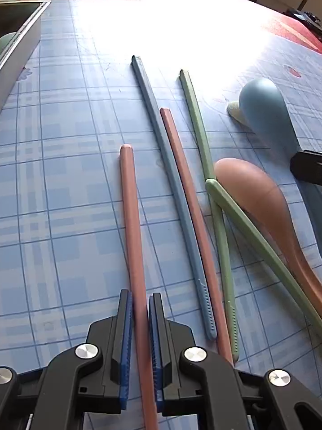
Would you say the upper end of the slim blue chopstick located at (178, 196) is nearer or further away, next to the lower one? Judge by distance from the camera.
Further away
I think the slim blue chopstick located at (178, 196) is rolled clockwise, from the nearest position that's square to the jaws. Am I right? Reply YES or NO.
NO
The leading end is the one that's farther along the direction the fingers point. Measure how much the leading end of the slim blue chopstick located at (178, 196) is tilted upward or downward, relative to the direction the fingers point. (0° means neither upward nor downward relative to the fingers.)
52° up
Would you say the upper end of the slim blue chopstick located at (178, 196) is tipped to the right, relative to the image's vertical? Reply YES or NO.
NO
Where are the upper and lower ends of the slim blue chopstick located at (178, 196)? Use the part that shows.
(134, 55) and (213, 339)
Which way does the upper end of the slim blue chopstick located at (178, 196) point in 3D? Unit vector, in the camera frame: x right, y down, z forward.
(-0.21, -0.89, 0.40)
